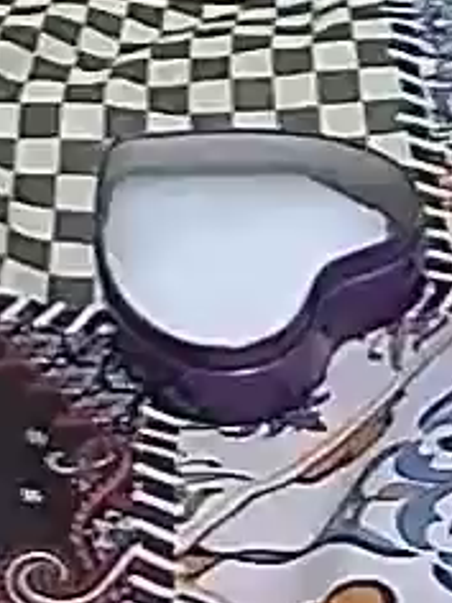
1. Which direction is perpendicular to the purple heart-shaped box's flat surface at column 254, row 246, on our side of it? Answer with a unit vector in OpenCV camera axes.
x=-0.06, y=-0.64, z=-0.77
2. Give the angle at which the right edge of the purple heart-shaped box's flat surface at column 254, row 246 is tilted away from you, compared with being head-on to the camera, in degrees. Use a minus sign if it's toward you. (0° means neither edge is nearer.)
-4
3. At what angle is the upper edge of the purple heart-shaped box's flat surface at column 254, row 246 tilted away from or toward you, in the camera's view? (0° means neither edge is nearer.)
away by 42°
